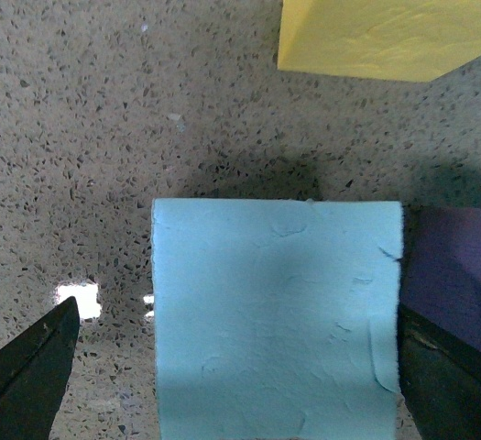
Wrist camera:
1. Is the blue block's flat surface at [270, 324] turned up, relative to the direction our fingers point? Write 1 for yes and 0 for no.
1
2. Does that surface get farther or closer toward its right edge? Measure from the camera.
Farther.
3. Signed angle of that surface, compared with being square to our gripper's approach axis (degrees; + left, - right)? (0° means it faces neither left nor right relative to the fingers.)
2
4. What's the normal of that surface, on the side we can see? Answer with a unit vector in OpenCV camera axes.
[0.11, 0.05, -0.99]
